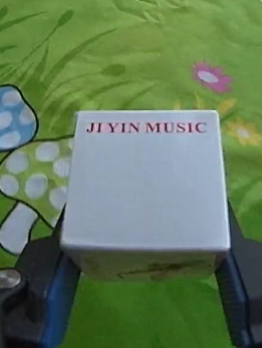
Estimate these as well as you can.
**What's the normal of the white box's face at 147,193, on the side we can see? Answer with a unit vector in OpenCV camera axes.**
x=-0.06, y=-0.44, z=-0.90

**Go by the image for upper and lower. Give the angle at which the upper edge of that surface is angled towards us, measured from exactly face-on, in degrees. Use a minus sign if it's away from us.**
-23

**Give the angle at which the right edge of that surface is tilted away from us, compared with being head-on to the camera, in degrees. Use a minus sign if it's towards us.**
-1

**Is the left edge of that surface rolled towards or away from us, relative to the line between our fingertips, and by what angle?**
2° away

